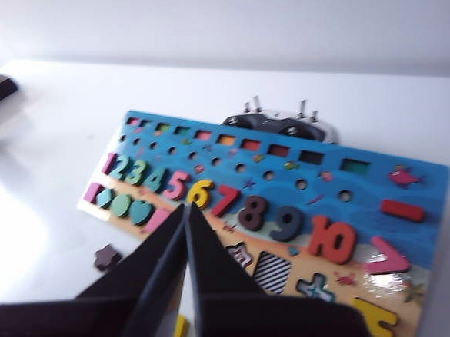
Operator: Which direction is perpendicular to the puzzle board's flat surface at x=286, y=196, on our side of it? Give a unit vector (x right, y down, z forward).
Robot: (-0.45, -0.40, -0.80)
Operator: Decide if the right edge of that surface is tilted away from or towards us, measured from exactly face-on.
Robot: towards
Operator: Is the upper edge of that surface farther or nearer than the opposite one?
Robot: farther
